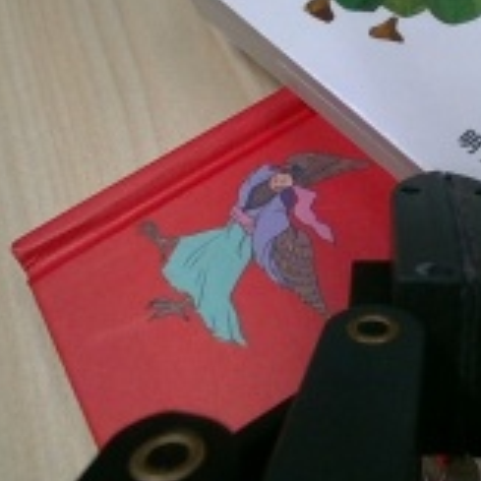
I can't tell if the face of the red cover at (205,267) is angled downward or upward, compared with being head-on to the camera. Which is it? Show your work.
Normal (right, down, forward): (-0.25, -0.36, -0.90)
Result: Upward
